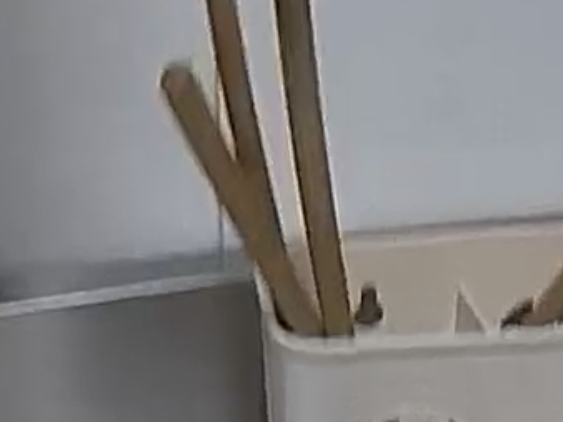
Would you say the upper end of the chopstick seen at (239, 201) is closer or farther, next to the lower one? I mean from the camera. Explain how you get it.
Ends: upper (168, 65); lower (314, 336)
Axis, lower to upper (right, down, forward): [-0.37, -0.70, -0.61]
Result: Closer
